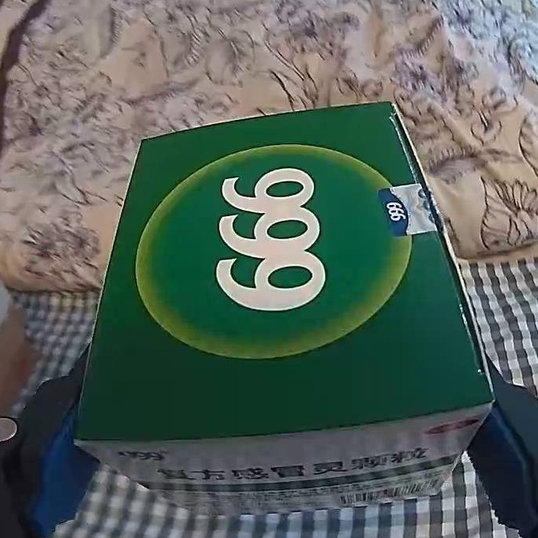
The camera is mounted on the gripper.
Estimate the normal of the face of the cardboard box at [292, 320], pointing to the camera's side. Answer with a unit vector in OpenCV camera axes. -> (-0.16, -0.60, -0.79)
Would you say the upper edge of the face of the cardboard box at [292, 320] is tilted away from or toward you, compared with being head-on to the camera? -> Away from me
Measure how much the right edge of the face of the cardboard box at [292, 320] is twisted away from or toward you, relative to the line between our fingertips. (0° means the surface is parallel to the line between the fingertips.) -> Toward me by 8°
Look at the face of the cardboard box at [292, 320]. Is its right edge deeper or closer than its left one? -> Closer
